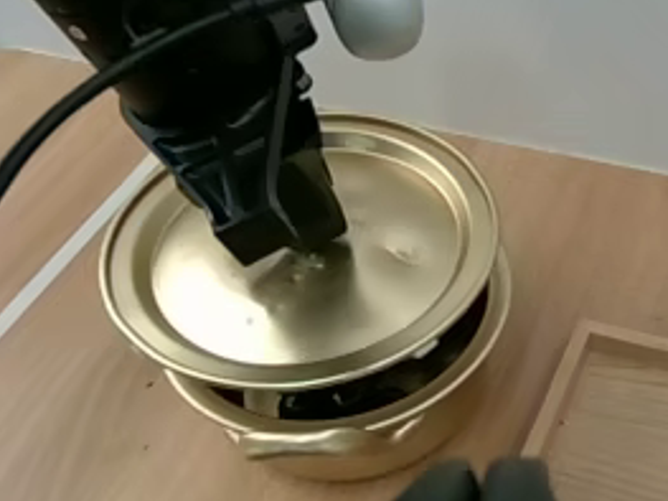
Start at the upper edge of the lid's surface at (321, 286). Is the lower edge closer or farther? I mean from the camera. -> closer
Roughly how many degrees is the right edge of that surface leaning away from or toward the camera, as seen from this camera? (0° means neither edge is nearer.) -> 12 degrees toward the camera
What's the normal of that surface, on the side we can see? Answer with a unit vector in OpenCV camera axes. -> [-0.15, -0.70, -0.70]
